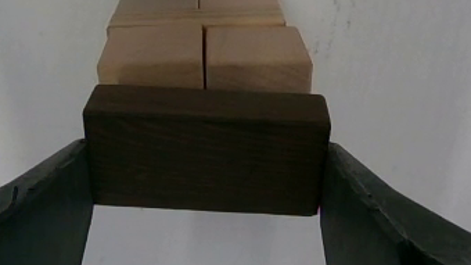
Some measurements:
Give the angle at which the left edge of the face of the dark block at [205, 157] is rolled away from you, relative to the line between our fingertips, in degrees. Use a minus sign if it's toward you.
4
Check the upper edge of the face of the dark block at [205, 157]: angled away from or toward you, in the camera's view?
toward me
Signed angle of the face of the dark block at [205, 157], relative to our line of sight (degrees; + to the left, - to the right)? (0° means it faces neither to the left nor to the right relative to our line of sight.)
7
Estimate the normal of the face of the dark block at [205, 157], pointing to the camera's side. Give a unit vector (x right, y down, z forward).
(-0.06, 0.53, -0.85)
